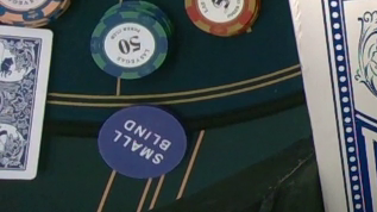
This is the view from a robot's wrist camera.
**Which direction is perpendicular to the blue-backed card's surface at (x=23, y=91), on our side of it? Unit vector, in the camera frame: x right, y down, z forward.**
[-0.33, 0.14, -0.93]

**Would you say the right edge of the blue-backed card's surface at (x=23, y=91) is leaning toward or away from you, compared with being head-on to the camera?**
Toward.

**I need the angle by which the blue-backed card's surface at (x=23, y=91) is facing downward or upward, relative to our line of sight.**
7 degrees down.

